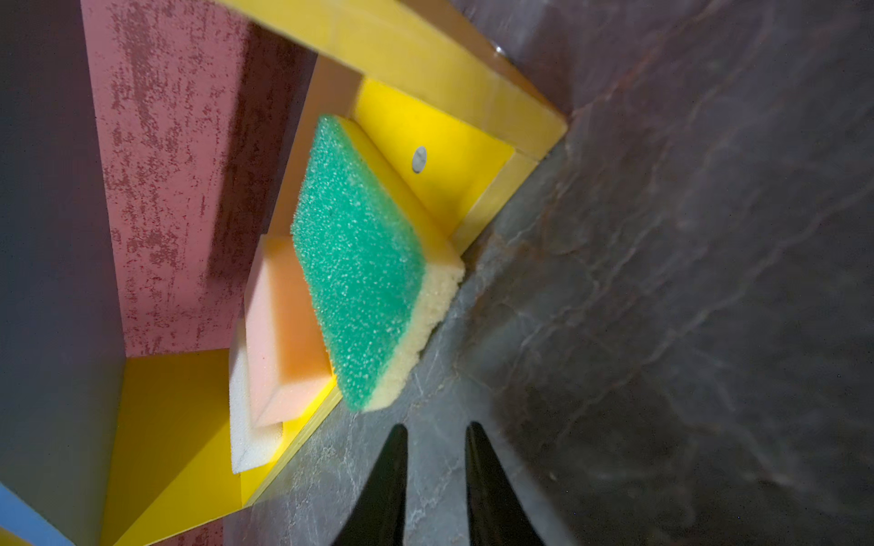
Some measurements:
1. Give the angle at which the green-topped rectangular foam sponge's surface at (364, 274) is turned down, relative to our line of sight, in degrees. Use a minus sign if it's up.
-1
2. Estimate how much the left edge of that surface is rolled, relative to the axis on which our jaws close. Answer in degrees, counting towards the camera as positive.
-47
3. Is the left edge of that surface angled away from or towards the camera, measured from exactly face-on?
away from the camera
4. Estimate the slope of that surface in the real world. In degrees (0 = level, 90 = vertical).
4 degrees
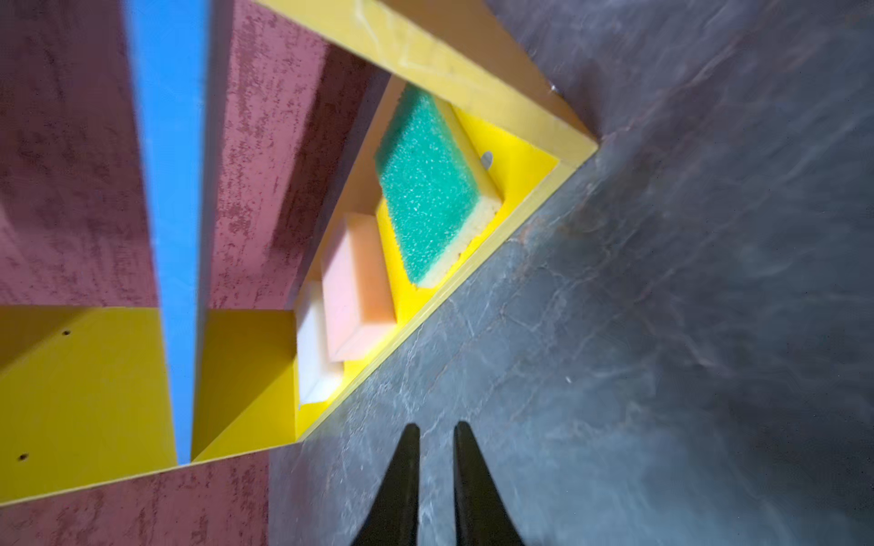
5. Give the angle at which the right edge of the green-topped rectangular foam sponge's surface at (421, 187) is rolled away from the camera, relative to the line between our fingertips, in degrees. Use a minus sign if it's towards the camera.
-54
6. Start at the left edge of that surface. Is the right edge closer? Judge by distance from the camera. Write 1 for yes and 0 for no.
1
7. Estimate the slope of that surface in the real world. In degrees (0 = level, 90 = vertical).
2 degrees
